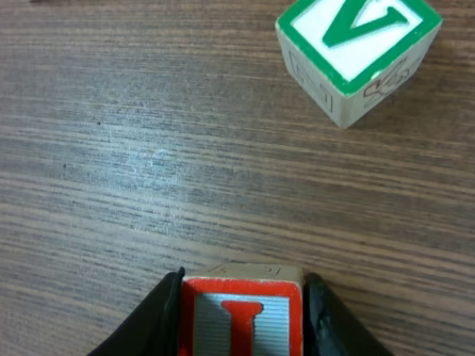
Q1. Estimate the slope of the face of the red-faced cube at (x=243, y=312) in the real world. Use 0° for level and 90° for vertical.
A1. 9 degrees

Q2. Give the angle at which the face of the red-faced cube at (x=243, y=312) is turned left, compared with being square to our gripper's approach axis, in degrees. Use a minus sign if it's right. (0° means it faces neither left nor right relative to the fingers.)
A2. 9

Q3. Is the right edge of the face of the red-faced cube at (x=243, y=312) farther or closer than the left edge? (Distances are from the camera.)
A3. closer

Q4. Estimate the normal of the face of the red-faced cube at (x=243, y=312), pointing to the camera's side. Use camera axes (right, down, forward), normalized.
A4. (-0.16, -0.02, -0.99)

